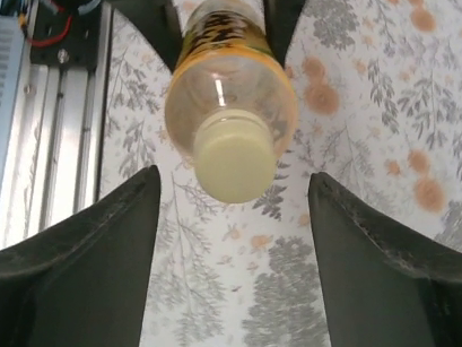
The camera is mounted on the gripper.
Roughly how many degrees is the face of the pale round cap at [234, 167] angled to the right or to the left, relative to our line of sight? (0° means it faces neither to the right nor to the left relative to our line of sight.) 2° right.
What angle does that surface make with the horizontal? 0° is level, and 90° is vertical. 45°.
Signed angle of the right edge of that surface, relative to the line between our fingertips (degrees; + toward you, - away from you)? -3
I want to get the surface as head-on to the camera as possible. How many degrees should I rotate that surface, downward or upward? Turn it 26° up.
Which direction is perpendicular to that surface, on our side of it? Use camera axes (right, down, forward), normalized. x=0.03, y=0.45, z=-0.89
